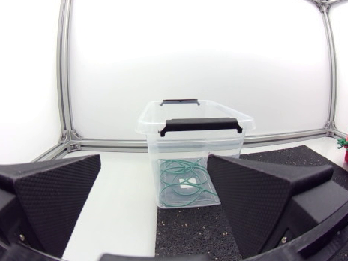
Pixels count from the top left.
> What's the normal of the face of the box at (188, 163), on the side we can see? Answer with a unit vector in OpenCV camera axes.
[0.07, 0.43, -0.90]
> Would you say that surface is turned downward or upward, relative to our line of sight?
Down
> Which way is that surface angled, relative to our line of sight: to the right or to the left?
Right
